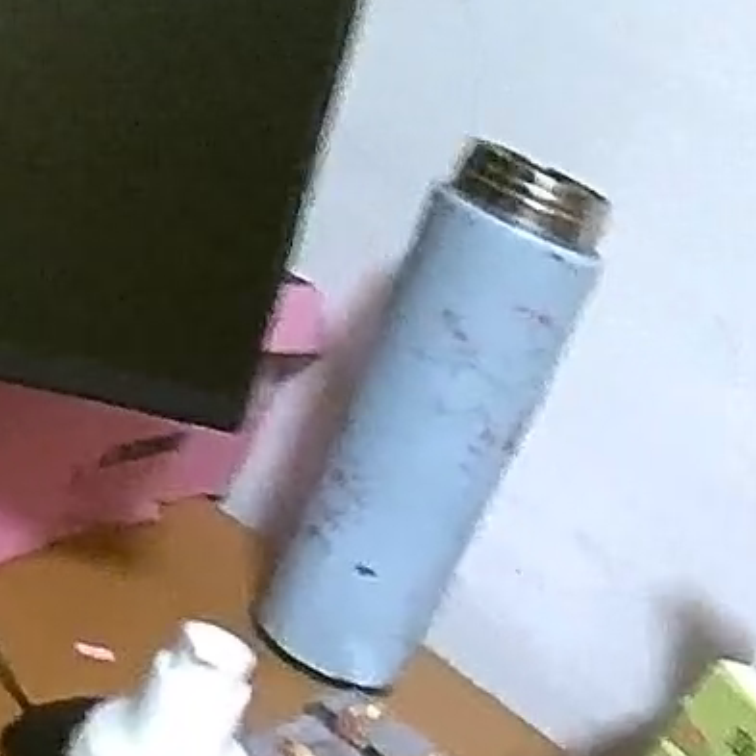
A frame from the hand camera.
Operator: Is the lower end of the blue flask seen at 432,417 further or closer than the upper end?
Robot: further
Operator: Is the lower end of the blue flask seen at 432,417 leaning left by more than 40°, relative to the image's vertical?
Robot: no
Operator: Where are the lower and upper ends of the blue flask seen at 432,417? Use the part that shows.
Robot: 319,673 and 538,163
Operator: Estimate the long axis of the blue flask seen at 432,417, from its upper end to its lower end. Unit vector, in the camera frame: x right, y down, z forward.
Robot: (-0.37, 0.89, 0.26)
